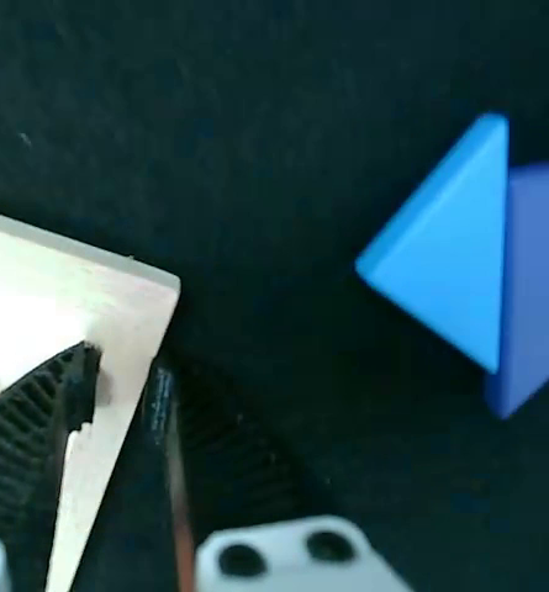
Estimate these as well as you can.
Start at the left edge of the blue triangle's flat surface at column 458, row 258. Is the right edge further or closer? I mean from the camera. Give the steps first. Normal (right, down, forward): x=0.15, y=0.38, z=-0.91
Result: Further.
